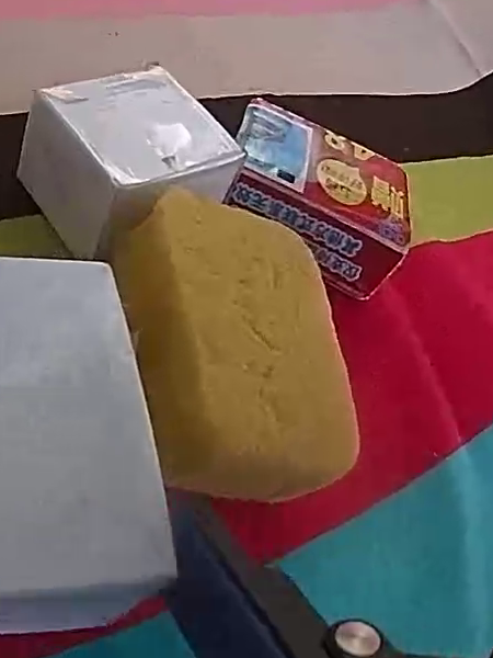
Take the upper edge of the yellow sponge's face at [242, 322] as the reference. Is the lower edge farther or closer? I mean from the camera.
closer
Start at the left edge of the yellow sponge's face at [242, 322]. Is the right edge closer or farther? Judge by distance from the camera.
farther
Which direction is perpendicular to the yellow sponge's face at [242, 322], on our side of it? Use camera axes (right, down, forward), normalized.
x=0.54, y=-0.51, z=-0.66
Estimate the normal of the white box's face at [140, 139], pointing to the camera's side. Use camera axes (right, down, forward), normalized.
x=0.43, y=-0.51, z=-0.74
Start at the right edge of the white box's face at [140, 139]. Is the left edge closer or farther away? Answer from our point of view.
closer
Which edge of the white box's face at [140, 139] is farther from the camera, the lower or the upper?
the upper edge
